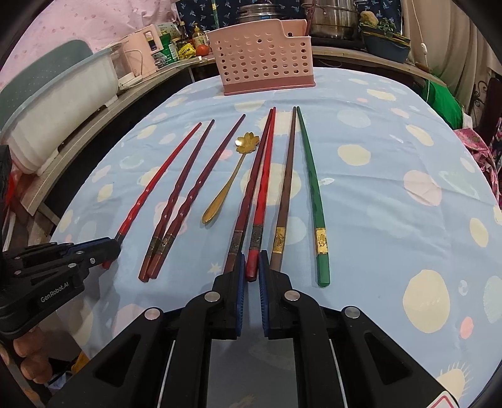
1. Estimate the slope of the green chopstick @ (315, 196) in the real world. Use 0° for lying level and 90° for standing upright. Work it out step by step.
Ends: upper (297, 106); lower (324, 287)
Axis, lower to upper (right, down, forward): [0.10, -0.78, 0.61]
Up: [-0.19, -0.61, -0.77]
Result: 0 degrees
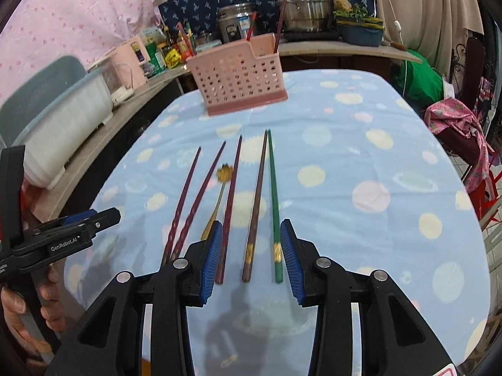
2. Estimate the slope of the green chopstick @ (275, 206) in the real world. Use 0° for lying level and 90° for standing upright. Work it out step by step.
Ends: lower (278, 283); upper (269, 129)
Axis, upper to lower (right, down, forward): [-0.02, 0.77, -0.64]
Up: [-0.24, -0.62, -0.74]
Result: 0 degrees
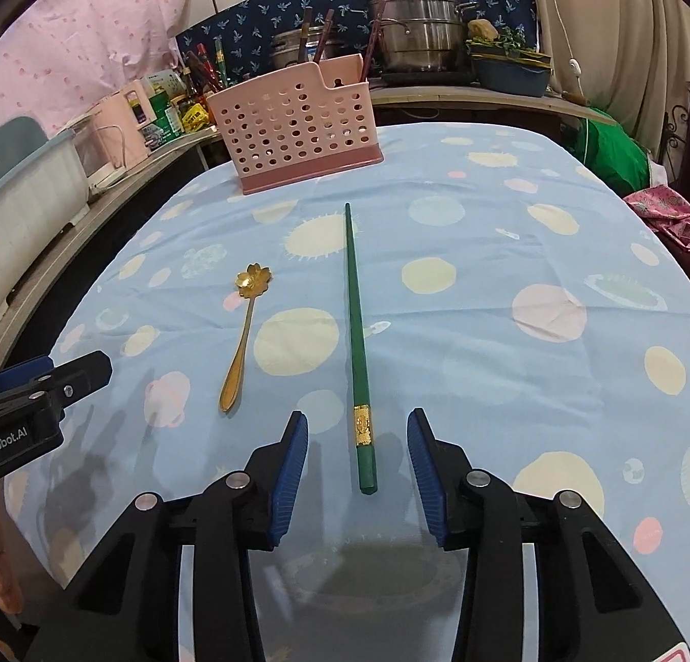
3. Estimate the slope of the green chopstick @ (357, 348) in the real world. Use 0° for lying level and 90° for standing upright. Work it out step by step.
Ends: upper (346, 203); lower (368, 494)
Axis, lower to upper (right, down, forward): [-0.03, -0.75, 0.66]
Up: [-0.22, -0.63, -0.74]
Result: 1 degree
